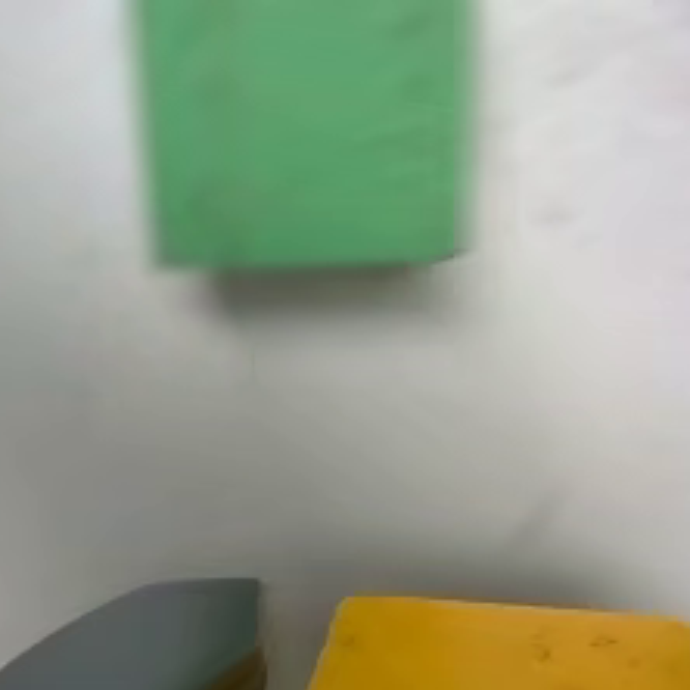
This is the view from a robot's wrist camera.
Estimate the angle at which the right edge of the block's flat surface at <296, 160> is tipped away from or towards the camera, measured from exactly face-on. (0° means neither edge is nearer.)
0 deg
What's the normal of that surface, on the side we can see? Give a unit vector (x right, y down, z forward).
(0.04, 0.19, -0.98)
